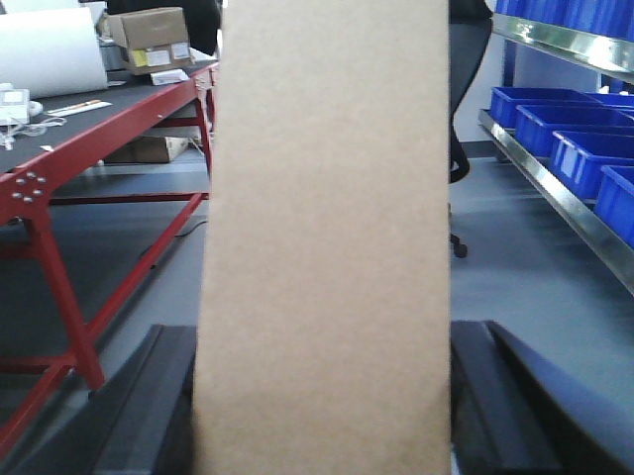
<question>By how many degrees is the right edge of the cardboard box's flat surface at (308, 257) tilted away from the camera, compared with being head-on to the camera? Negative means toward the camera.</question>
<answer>-2</answer>
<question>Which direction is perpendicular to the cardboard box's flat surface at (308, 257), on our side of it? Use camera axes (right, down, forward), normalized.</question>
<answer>(-0.01, -0.14, -0.99)</answer>
